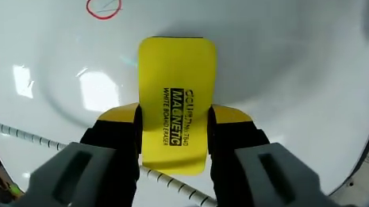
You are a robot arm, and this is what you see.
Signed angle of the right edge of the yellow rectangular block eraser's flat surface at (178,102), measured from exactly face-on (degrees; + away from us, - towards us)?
1
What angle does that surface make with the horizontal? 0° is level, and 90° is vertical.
3°.
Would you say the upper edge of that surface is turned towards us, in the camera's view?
Yes.
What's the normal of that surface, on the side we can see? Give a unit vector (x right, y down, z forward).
(0.05, 0.32, -0.95)
